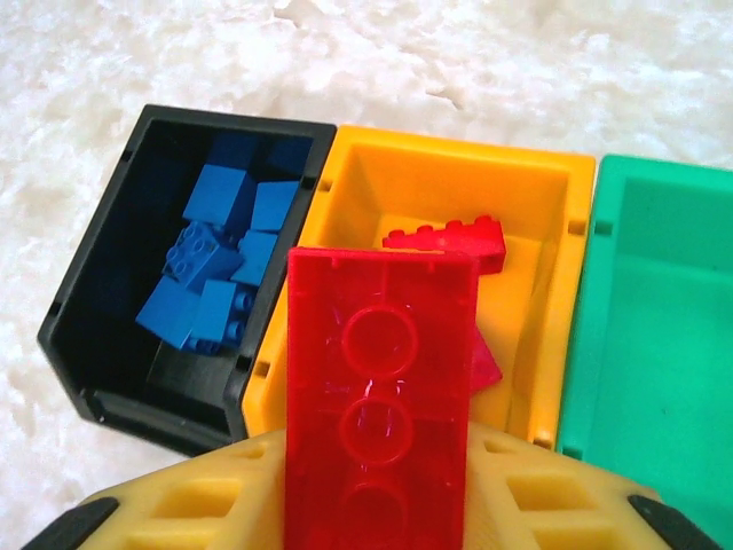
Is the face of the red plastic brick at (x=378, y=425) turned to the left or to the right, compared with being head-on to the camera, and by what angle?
2 degrees to the left.

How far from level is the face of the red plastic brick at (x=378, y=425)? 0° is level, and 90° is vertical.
23 degrees.

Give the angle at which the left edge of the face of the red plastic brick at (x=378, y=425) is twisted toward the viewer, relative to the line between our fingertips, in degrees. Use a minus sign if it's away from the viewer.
-4

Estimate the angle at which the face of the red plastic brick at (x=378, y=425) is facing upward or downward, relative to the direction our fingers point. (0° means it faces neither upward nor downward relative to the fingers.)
23 degrees upward.

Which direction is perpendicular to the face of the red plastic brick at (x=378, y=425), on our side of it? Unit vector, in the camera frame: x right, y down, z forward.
(-0.06, 0.04, -1.00)

